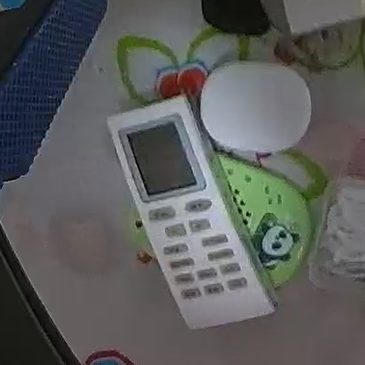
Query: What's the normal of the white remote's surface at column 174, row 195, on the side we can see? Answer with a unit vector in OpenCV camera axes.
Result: x=-0.31, y=0.12, z=-0.94
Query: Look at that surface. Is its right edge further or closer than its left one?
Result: Closer.
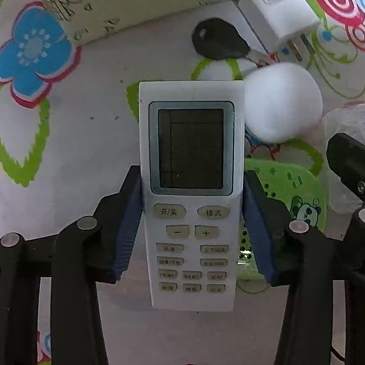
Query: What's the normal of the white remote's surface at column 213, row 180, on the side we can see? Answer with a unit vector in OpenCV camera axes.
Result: x=-0.16, y=0.28, z=-0.95
